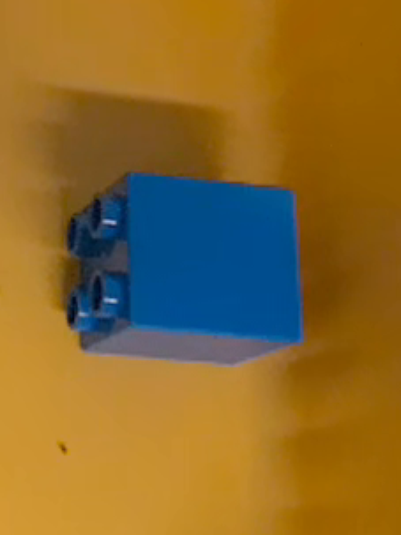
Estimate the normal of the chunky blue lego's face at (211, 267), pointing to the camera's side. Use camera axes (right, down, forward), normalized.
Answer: (0.38, -0.21, -0.90)
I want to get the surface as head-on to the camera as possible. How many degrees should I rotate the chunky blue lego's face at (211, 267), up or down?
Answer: turn it down by 13 degrees
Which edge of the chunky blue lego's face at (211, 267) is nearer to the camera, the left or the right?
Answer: the left edge
